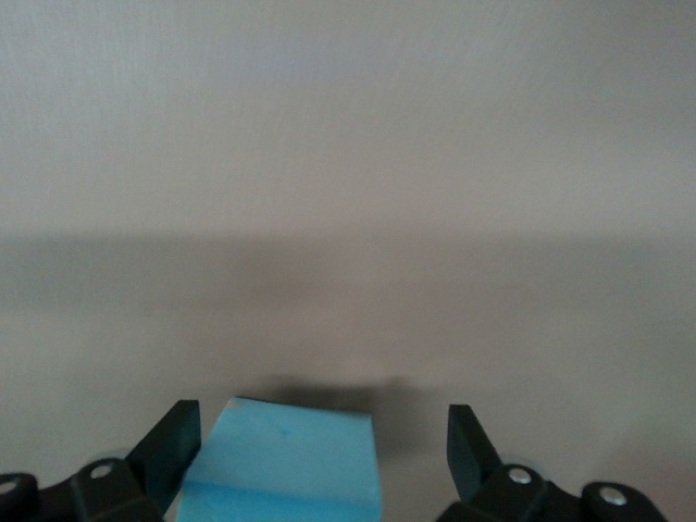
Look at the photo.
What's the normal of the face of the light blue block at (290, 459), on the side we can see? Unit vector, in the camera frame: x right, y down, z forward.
x=0.14, y=-0.98, z=-0.15
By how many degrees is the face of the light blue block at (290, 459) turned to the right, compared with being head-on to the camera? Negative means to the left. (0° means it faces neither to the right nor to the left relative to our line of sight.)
9
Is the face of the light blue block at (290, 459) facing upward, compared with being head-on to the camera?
yes
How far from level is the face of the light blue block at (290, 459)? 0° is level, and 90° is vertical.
84°
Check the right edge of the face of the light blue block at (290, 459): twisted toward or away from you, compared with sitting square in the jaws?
away
